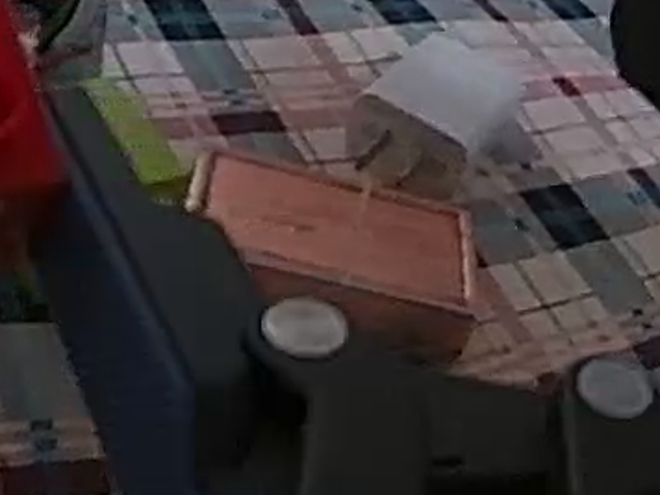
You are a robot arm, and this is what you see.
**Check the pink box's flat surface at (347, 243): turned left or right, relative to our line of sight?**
right

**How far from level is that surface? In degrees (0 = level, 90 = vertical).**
2°

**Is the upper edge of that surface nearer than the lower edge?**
no

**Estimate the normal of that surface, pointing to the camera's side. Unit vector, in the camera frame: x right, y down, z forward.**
(0.33, -0.74, -0.59)

